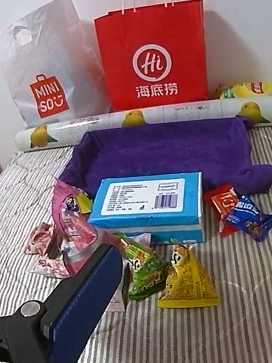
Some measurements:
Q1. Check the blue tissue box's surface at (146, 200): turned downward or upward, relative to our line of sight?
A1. up

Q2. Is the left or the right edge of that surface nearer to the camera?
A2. right

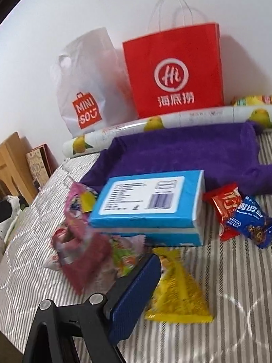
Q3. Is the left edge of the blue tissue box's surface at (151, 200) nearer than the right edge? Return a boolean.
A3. false

